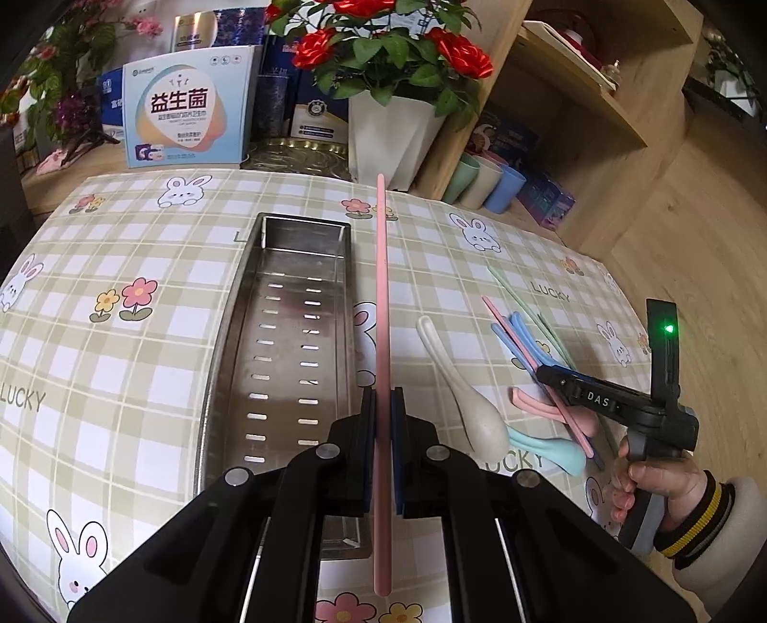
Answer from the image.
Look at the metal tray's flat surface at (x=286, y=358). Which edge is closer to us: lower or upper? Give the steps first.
Normal (right, down, forward): (0.28, -0.63, -0.73)
Result: Lower.

